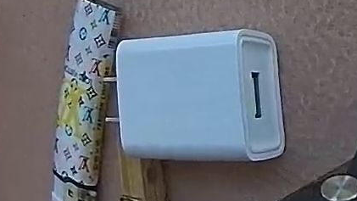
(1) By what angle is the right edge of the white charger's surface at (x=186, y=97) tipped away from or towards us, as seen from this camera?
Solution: Towards us by 37 degrees.
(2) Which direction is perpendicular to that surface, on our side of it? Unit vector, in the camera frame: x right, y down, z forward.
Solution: [-0.62, 0.01, -0.78]
